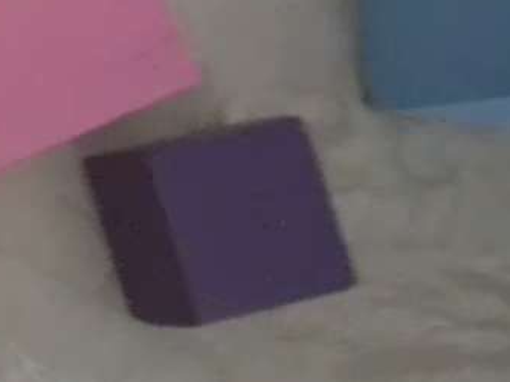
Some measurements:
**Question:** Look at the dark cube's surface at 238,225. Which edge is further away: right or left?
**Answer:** the right edge

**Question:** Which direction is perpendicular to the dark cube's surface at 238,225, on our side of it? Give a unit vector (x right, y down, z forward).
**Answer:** [0.67, -0.07, -0.73]

